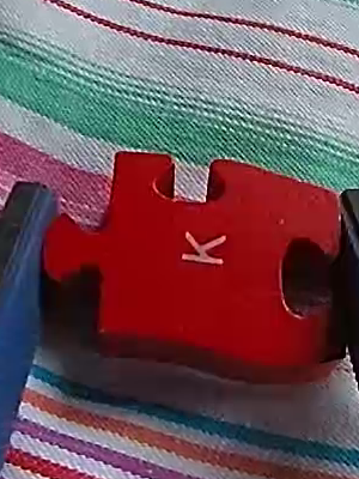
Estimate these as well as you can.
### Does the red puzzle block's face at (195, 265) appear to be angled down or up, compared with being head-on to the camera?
Up.

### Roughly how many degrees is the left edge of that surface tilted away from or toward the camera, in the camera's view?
Toward by 5 degrees.

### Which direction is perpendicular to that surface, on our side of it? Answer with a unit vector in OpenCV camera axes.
[0.06, -0.41, -0.91]

